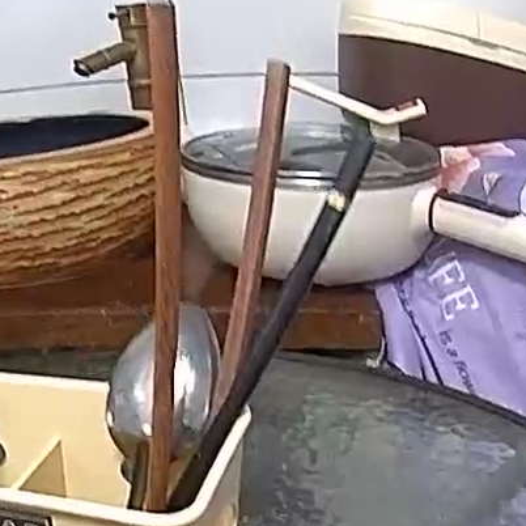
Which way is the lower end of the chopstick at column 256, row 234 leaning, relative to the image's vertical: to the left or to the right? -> To the left.
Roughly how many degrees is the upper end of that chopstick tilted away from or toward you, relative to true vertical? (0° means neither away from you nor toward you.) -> Away from me by 24 deg.
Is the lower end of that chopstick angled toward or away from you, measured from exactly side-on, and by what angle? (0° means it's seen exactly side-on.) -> Toward me by 8 deg.
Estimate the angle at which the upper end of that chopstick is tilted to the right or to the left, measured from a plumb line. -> To the right by 13 deg.
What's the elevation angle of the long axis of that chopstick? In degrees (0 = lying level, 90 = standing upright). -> 64 deg.
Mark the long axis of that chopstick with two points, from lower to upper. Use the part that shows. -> column 223, row 408 and column 279, row 60
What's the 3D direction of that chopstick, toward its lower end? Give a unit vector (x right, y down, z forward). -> (-0.19, 0.98, -0.10)
